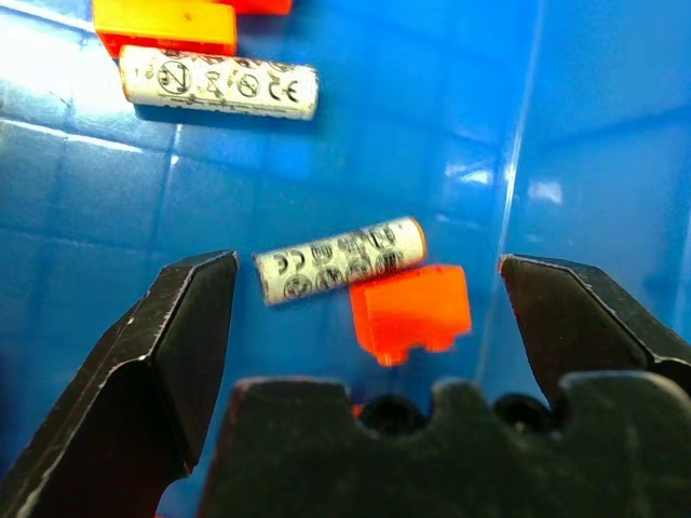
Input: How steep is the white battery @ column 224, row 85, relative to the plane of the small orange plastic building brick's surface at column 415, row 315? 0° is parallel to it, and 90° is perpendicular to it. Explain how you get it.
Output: Ends: left column 120, row 73; right column 317, row 97
Axis, right to left (right, down, forward): x=-0.95, y=-0.01, z=-0.31
Other normal: x=0.25, y=-0.01, z=-0.97
Result: 3°
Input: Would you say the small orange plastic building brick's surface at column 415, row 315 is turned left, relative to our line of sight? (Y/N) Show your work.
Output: Normal (right, down, forward): x=0.25, y=-0.01, z=-0.97
Result: N
